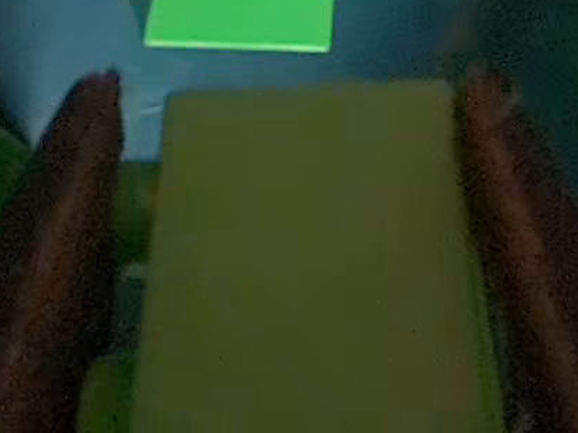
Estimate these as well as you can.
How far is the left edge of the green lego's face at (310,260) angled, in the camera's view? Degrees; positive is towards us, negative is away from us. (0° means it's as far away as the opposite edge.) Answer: -5
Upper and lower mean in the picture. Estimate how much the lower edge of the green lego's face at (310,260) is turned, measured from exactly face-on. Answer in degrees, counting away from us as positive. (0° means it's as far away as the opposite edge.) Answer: -23
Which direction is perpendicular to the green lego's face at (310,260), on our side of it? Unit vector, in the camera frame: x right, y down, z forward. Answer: [-0.09, -0.43, -0.90]
